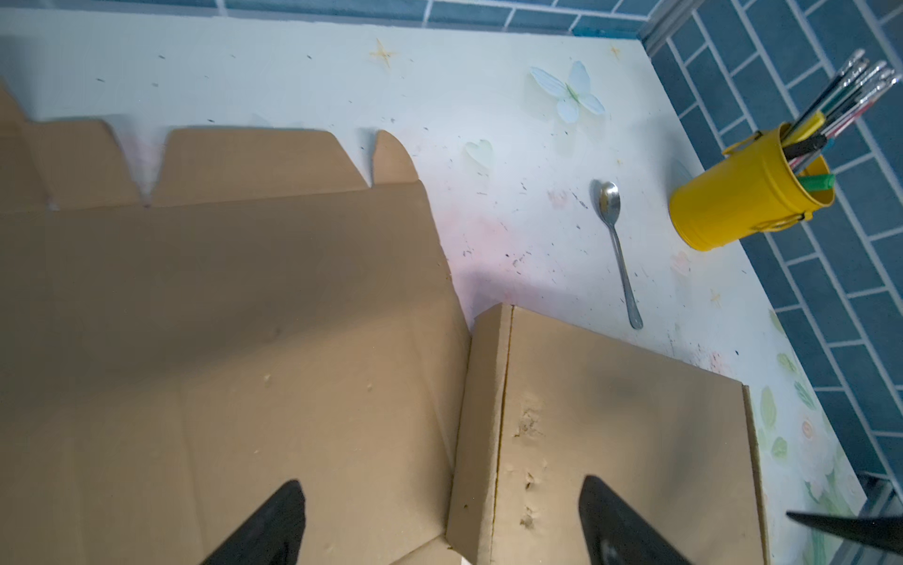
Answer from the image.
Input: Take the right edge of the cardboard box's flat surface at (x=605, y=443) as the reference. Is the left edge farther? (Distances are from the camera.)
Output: No.
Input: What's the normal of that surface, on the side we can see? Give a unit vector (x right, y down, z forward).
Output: [0.39, -0.32, -0.87]
